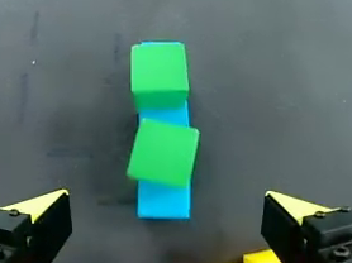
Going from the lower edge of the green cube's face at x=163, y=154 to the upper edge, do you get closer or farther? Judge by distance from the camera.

farther

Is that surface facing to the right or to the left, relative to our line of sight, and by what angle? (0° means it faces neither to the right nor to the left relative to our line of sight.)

0 deg

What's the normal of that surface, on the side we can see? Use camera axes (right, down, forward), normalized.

[0.05, -0.29, -0.96]

